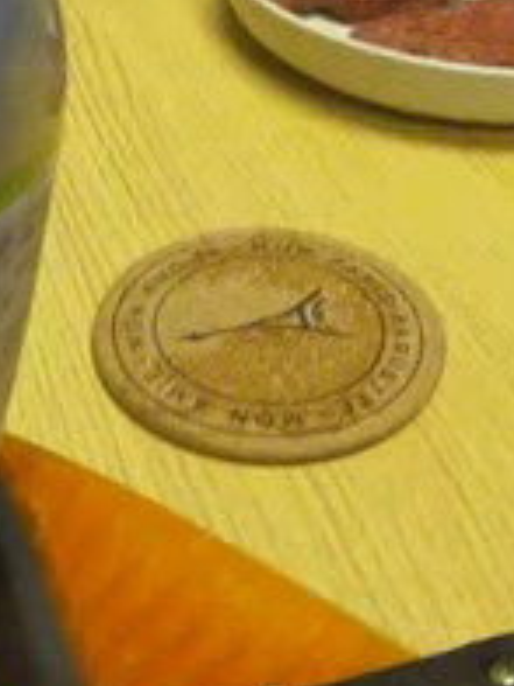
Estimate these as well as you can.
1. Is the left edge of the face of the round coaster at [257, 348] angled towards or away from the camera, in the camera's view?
towards the camera
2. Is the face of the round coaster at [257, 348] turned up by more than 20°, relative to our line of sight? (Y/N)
Y
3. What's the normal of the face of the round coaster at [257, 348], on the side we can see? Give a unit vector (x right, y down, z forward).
x=0.17, y=-0.67, z=-0.72
